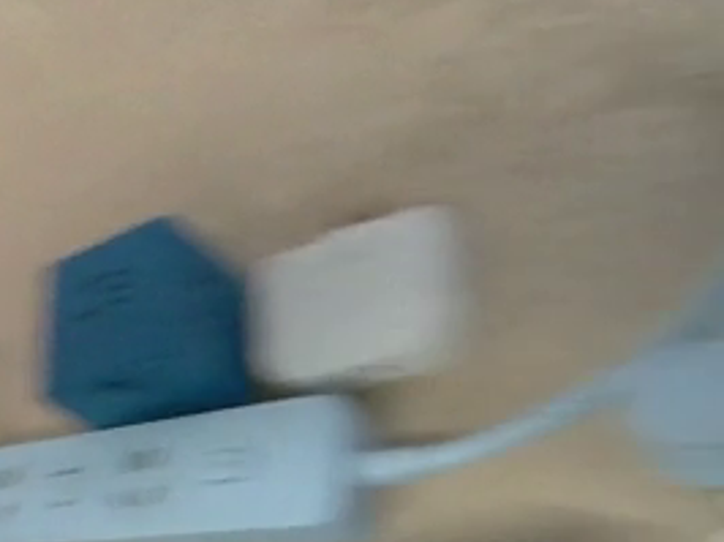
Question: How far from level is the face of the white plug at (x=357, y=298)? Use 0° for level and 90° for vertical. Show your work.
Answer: Normal (right, down, forward): x=-0.46, y=-0.47, z=-0.76
Up: x=-0.46, y=-0.46, z=-0.76
Result: 0 deg

